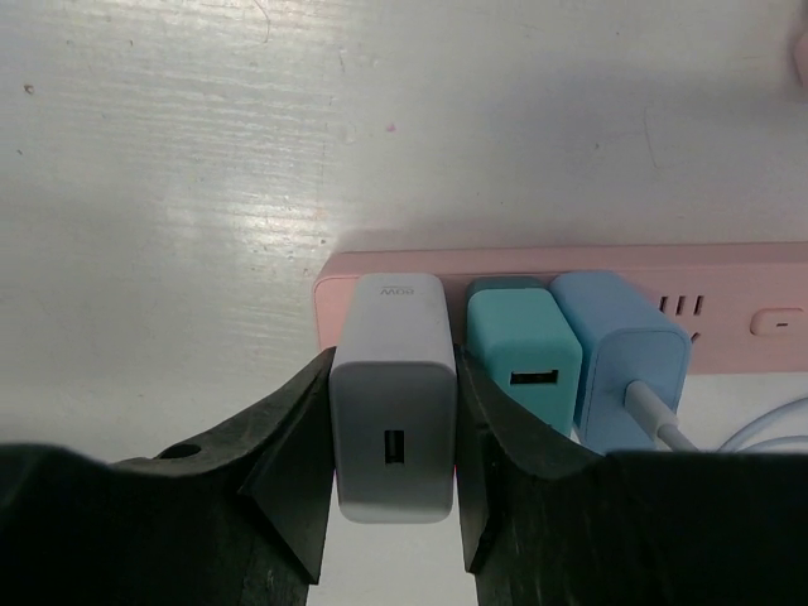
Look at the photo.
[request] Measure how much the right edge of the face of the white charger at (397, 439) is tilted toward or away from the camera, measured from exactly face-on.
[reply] 3 degrees away
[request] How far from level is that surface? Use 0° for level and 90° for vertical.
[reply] 5 degrees
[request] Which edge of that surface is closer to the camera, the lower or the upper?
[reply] Upper
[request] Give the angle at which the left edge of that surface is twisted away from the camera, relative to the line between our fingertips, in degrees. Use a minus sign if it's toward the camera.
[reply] -4
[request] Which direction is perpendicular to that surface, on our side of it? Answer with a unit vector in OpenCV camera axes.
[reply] [0.05, 0.37, -0.93]
